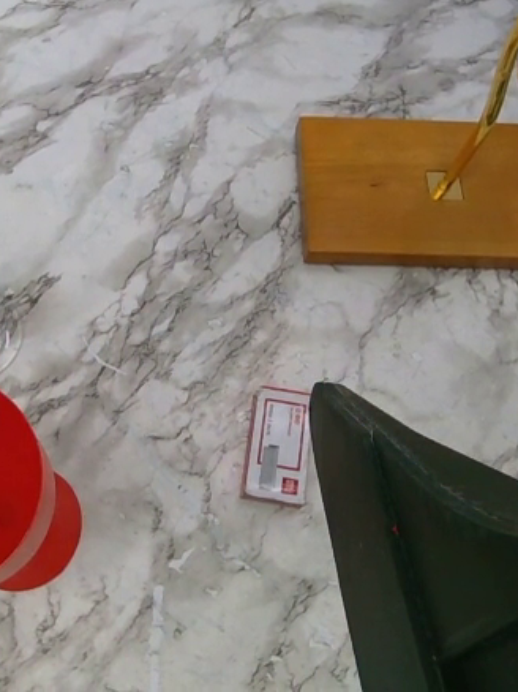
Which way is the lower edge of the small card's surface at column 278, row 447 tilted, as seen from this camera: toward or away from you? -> toward me
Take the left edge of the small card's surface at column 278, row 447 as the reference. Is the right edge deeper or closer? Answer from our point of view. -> deeper
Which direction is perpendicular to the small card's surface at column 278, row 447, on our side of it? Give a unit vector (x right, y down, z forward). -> x=0.11, y=-0.36, z=-0.93
